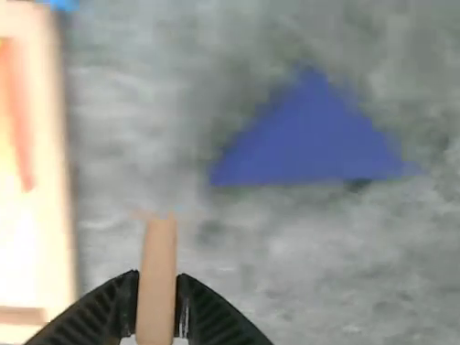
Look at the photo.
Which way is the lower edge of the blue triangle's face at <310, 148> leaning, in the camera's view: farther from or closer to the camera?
Farther from the camera.
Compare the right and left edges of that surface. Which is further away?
The right edge.
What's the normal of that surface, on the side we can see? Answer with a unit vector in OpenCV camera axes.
(0.10, 0.29, -0.95)
